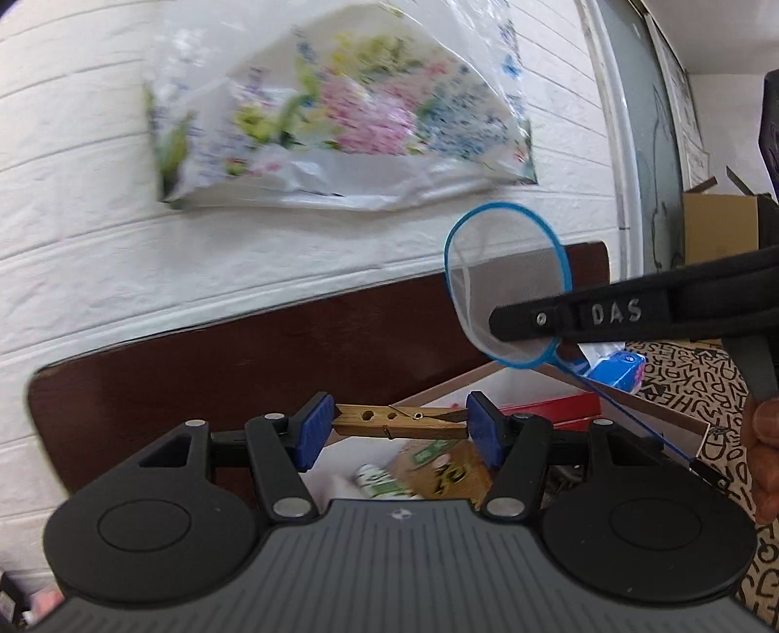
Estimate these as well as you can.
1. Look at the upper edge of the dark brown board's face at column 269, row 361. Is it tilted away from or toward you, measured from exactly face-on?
toward
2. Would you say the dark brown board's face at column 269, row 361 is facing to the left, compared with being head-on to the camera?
no
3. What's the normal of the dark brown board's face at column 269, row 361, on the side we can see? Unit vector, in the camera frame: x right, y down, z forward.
[0.54, 0.12, -0.84]
